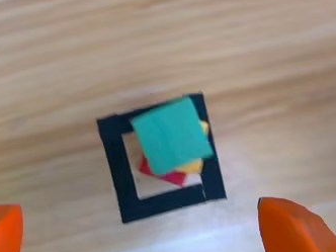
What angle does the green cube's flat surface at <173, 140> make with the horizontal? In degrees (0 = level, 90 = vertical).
15°

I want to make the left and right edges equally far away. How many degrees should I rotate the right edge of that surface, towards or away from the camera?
turn it 11° away from the camera

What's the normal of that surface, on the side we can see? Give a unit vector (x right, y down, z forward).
x=-0.20, y=-0.10, z=-0.97

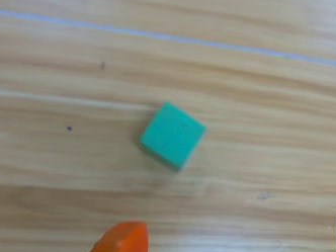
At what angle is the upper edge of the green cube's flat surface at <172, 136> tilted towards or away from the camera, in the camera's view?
12° away

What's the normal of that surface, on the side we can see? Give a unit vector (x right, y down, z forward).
x=0.04, y=-0.22, z=-0.97

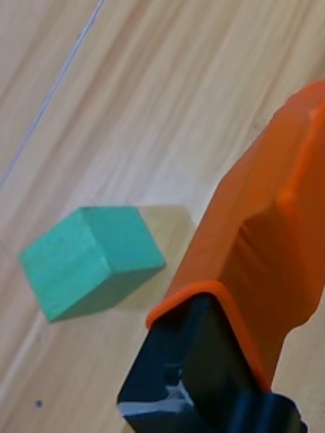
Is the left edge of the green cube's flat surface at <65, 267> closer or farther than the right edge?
farther

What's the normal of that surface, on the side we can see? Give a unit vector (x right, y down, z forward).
x=-0.59, y=0.01, z=-0.81

